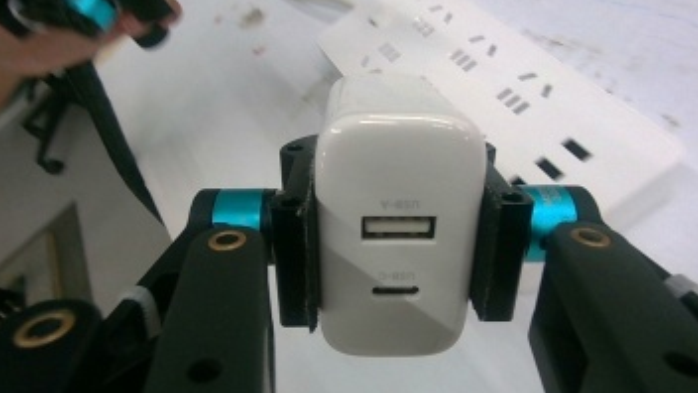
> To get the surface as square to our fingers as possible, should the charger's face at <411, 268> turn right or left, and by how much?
Turn it right by 2°
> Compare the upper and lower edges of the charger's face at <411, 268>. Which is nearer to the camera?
The upper edge
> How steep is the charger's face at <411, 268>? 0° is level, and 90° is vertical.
55°
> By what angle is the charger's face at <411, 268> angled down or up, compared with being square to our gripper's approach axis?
Down by 3°
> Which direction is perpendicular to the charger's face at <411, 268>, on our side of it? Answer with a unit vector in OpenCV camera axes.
(-0.02, 0.36, -0.93)
